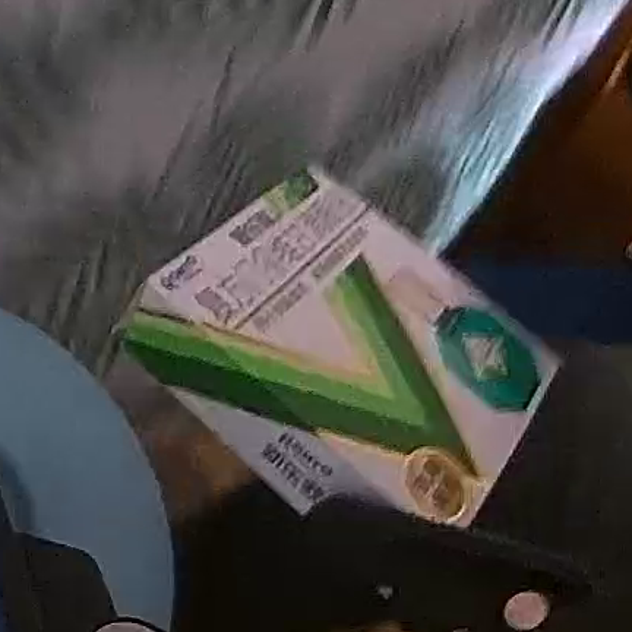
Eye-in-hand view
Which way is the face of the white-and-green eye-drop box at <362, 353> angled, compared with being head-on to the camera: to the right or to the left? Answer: to the right
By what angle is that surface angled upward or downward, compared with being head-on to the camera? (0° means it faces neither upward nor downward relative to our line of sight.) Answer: 39 deg upward
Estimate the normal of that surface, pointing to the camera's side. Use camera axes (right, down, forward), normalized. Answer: [0.34, -0.61, -0.71]
